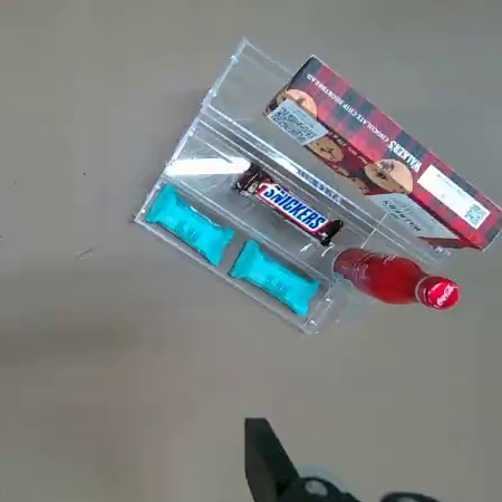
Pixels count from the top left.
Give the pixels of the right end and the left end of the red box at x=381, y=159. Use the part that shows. x=486, y=246 and x=286, y=81
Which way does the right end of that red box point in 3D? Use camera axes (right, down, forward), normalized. [0.76, 0.61, 0.23]
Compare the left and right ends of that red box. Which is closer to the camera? Left
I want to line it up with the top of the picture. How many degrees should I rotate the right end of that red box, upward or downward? Turn it up by 40 deg
